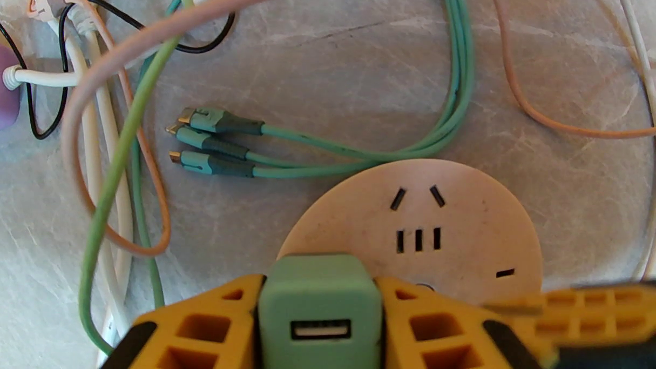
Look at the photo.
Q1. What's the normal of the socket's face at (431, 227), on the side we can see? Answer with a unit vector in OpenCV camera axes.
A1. (0.00, 0.01, -1.00)

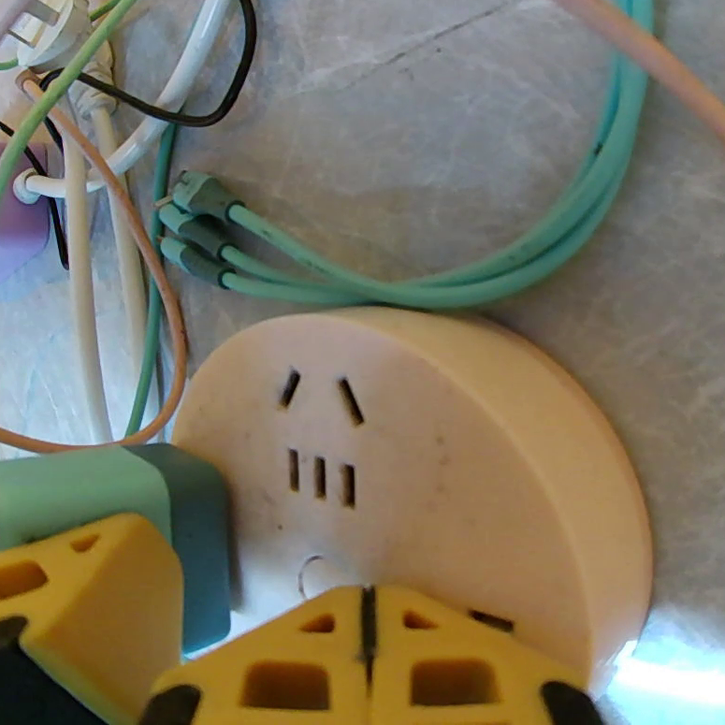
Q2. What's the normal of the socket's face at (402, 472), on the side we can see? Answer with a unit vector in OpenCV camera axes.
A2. (-0.63, 0.12, -0.76)

